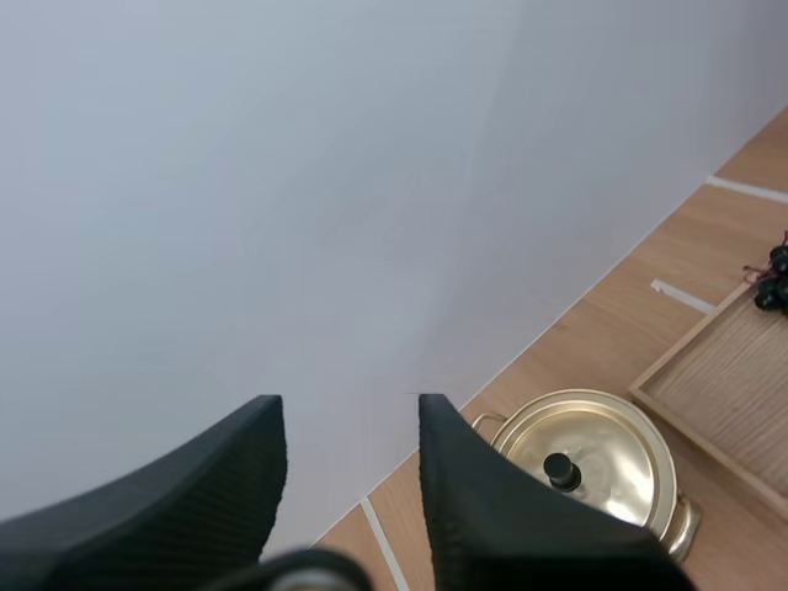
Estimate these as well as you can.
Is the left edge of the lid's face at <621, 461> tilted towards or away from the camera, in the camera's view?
Away.

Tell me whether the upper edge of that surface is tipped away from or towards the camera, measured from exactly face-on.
Away.

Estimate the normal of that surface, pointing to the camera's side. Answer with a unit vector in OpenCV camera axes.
[-0.58, -0.50, -0.64]

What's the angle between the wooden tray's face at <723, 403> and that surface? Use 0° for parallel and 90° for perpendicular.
7 deg.

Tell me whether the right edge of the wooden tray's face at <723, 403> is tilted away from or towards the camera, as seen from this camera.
Towards.

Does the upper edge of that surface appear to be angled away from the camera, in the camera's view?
Yes.

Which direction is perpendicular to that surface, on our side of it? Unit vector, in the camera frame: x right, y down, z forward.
[-0.67, -0.41, -0.62]

